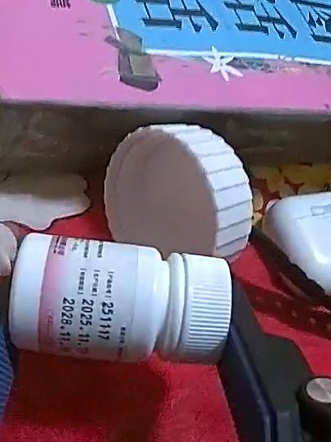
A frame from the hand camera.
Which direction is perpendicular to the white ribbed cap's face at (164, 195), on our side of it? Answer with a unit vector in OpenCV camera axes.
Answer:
x=-0.70, y=0.24, z=-0.67
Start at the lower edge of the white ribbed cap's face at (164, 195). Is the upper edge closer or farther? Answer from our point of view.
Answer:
closer
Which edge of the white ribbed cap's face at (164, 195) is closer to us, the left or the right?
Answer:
the right edge
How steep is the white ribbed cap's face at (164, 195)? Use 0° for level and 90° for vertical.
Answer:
77 degrees
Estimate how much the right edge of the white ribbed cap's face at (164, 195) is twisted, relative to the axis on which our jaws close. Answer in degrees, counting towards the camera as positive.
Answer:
50
